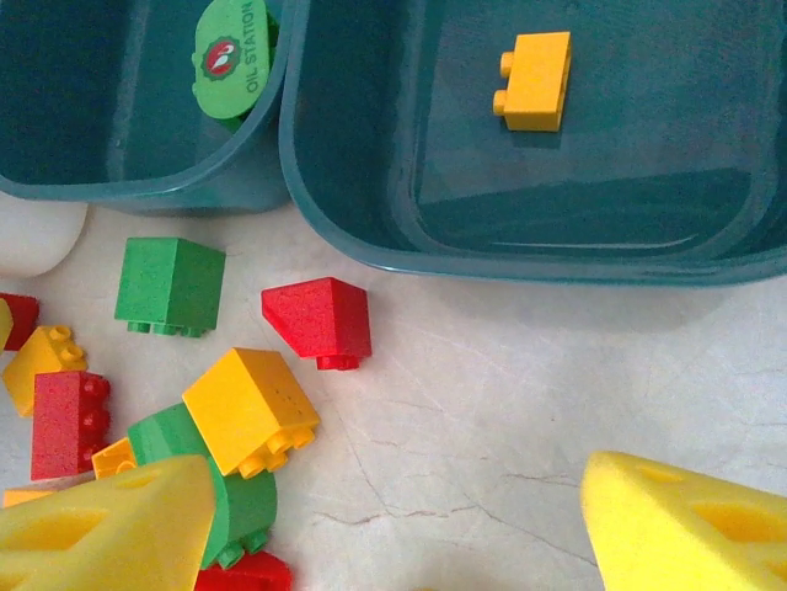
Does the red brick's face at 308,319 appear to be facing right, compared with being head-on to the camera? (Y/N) N
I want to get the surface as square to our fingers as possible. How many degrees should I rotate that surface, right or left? turn it right by 25 degrees
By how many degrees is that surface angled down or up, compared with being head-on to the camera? up by 6 degrees
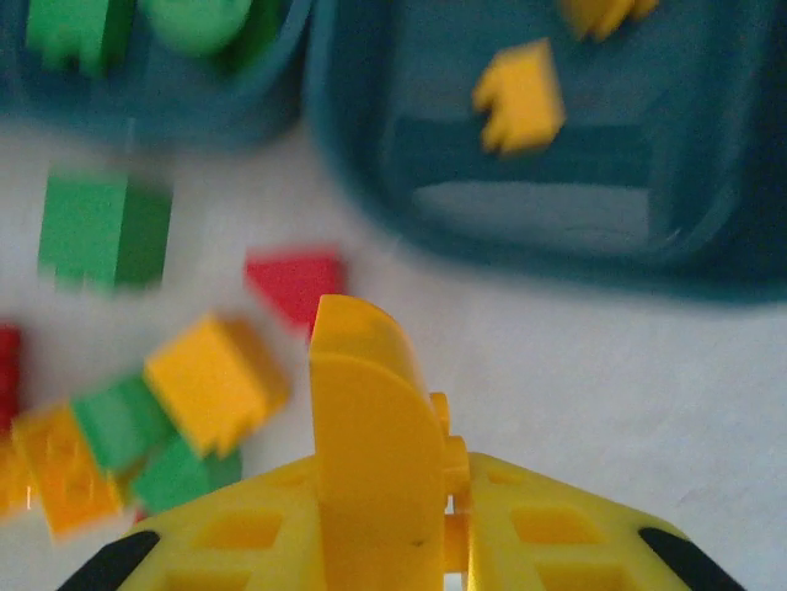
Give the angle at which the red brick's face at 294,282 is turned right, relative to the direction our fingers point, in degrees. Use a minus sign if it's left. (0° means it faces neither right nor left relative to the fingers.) -5
